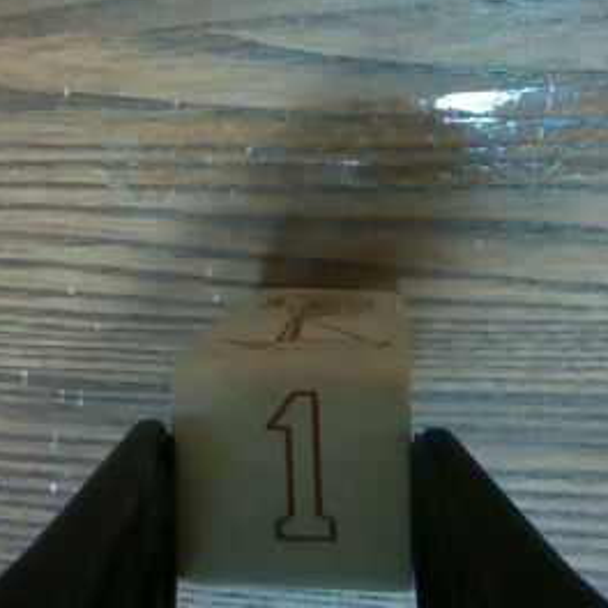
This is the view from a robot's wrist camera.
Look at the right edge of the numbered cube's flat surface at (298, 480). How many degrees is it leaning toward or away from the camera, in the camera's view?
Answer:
Toward by 4 degrees.
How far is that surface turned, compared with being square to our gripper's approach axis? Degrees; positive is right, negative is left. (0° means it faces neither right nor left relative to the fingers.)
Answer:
-2
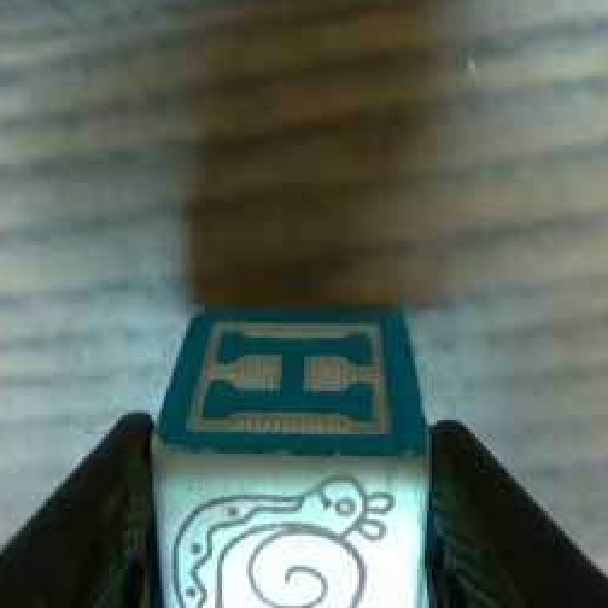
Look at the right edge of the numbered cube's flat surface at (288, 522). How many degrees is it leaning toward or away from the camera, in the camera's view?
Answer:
Toward by 3 degrees.
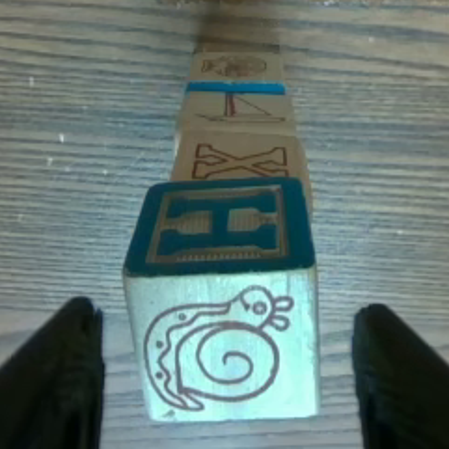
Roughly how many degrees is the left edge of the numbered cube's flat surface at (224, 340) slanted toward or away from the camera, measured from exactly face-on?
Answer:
Away by 2 degrees.
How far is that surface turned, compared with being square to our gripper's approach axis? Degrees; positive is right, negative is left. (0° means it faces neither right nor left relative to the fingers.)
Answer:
0
